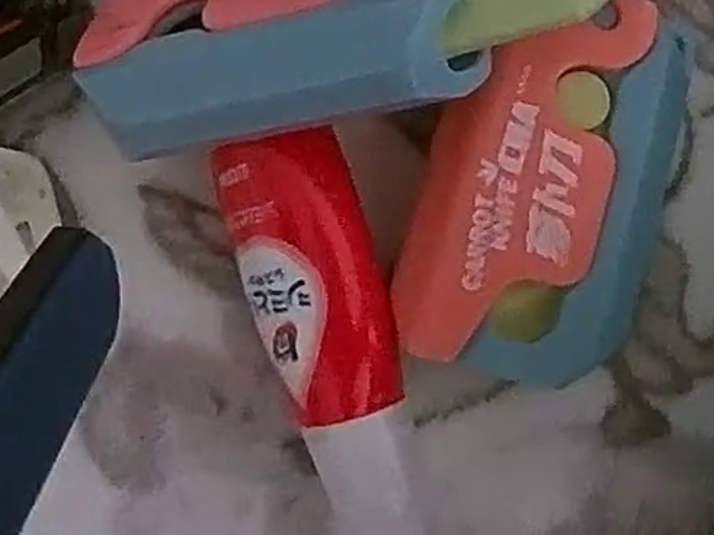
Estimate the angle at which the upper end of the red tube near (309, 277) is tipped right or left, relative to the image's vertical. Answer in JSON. {"direction": "left", "degrees": 18}
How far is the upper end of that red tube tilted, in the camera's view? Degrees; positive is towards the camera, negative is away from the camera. 1
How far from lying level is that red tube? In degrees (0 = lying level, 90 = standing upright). 2°.
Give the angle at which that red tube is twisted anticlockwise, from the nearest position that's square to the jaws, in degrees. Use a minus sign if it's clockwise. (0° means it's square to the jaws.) 21
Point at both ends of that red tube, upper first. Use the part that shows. (264, 132) and (358, 420)
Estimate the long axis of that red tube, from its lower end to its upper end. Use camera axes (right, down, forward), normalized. x=-0.30, y=-0.95, z=-0.03
